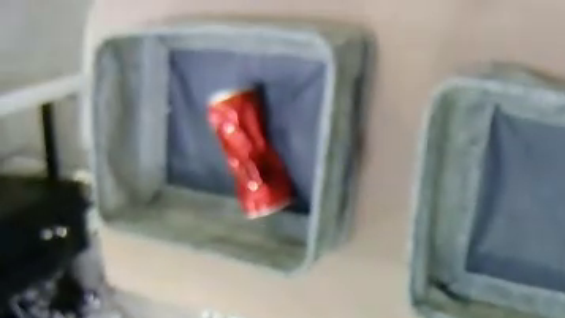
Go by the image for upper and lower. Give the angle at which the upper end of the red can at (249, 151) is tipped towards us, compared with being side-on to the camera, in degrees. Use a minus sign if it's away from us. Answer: 5
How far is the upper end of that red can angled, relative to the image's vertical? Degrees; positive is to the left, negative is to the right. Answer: 19
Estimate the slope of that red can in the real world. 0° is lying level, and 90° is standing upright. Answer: 4°
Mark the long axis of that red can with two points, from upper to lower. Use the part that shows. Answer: (228, 88) and (271, 213)
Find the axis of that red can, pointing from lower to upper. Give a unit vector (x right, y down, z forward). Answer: (-0.34, -0.93, -0.11)
